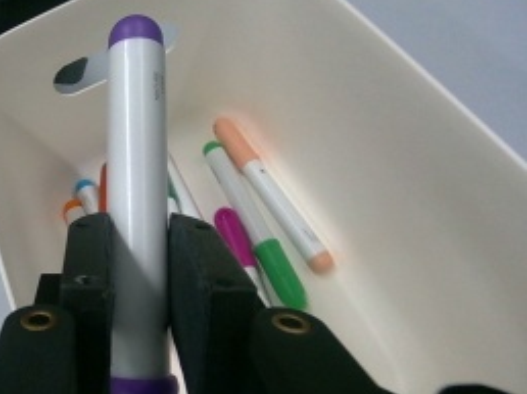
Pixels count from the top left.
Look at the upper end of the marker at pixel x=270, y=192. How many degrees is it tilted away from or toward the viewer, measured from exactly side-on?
22 degrees away
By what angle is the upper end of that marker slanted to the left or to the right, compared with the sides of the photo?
36 degrees left
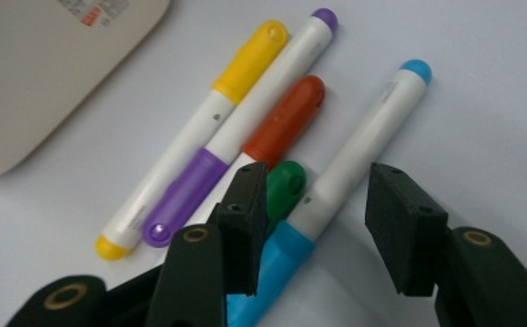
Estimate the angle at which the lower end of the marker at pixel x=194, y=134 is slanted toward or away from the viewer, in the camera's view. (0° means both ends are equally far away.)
0 degrees
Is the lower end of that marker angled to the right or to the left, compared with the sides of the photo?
left
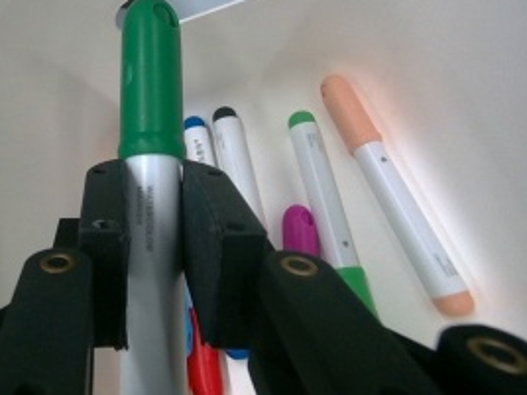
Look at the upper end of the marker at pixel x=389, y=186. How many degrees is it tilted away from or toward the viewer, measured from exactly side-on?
11 degrees away
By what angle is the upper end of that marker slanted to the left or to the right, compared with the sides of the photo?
30 degrees left
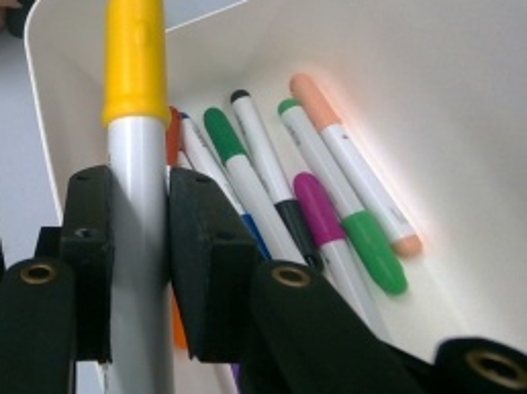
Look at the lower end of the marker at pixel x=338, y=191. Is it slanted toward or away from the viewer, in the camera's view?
toward
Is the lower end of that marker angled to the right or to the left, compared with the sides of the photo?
right
